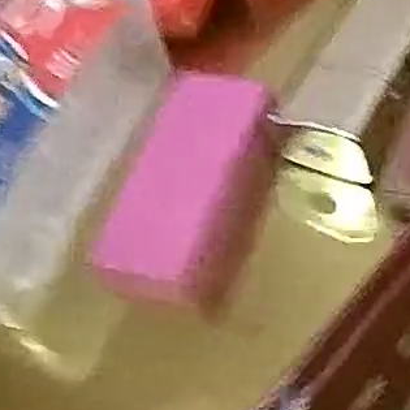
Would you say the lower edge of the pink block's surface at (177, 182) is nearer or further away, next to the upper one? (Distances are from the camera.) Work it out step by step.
Normal (right, down, forward): (-0.39, -0.50, -0.78)
Result: nearer
